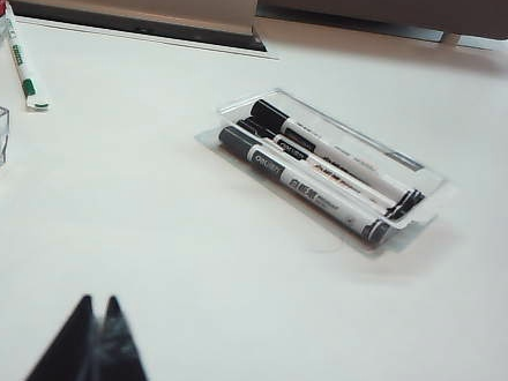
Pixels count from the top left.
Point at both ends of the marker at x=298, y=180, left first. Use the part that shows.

x=222, y=130 and x=384, y=237

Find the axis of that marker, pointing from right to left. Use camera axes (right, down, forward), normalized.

(-0.75, -0.54, 0.38)

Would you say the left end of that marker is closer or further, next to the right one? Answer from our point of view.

Further.

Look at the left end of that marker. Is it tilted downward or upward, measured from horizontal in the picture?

Up.

